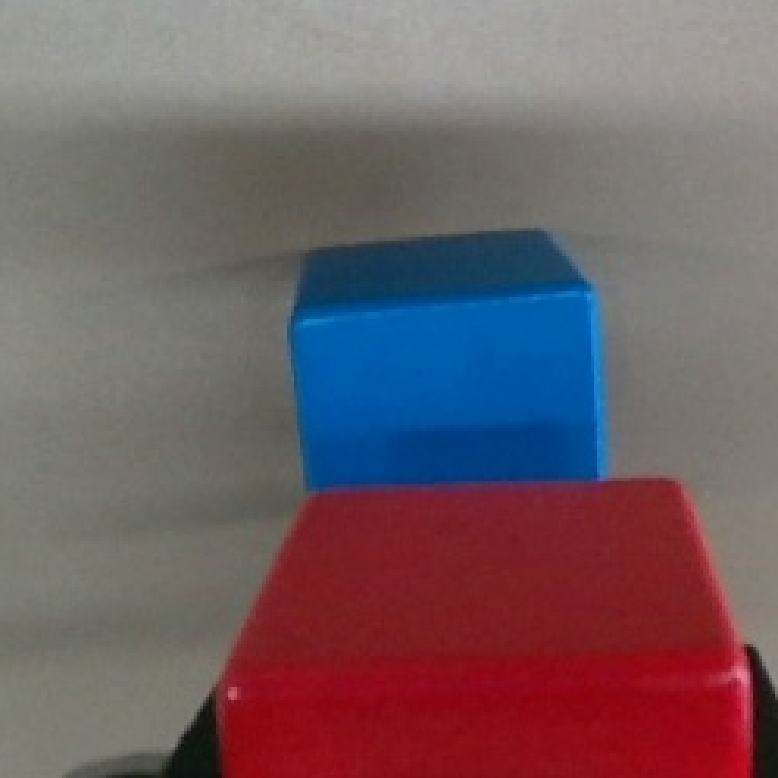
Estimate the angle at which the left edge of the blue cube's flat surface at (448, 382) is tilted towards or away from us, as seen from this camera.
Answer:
Towards by 4 degrees.
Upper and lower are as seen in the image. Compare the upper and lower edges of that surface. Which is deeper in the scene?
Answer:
Lower.
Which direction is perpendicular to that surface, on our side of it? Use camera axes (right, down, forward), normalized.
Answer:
(0.02, 0.30, -0.95)
